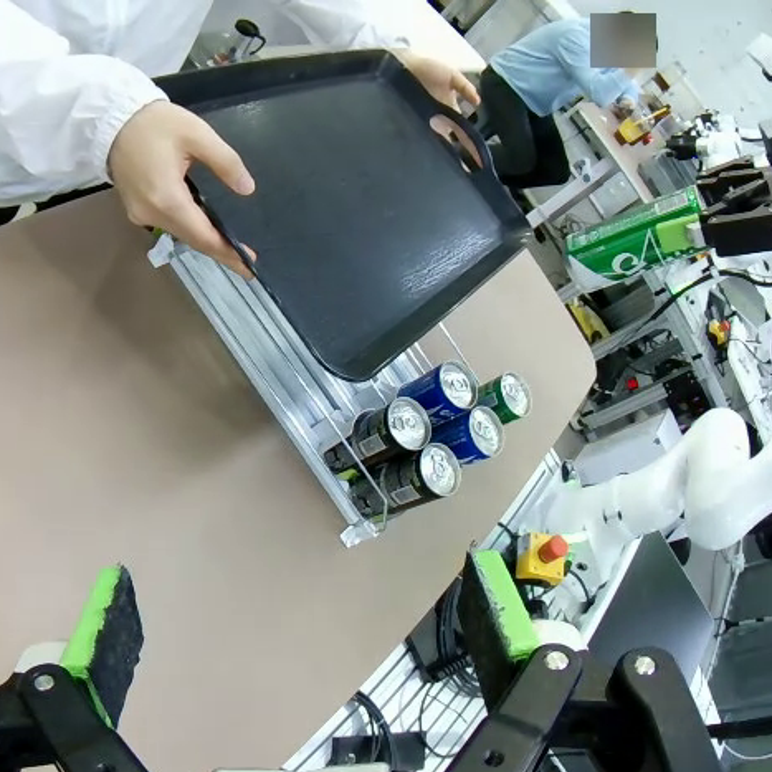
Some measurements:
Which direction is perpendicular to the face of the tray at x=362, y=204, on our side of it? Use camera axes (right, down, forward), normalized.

(0.61, -0.33, -0.72)

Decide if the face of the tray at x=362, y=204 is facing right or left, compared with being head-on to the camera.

Right

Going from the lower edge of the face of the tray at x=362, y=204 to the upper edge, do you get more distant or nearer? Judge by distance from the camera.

More distant

